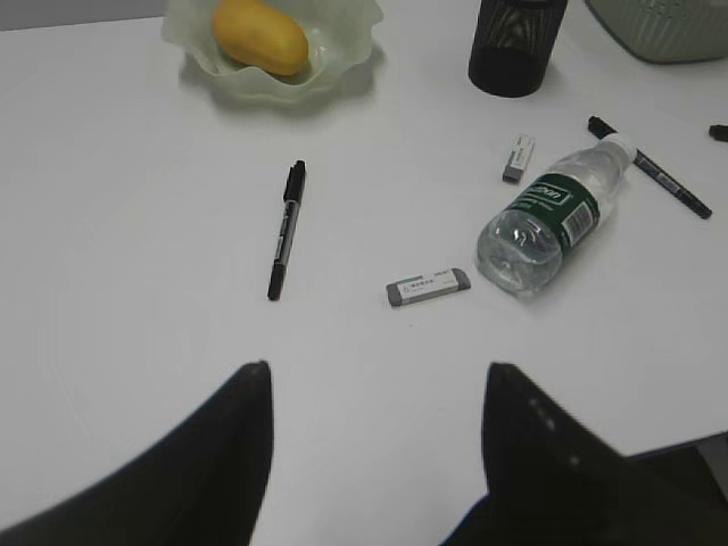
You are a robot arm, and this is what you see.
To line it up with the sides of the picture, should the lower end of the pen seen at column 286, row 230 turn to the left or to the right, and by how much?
Turn it 10 degrees to the right.
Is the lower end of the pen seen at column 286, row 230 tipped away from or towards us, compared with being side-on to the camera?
Towards us.
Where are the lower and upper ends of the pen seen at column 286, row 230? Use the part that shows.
column 273, row 301 and column 299, row 160
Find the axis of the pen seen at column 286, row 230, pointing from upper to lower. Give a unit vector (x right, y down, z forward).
(-0.06, 0.81, -0.58)
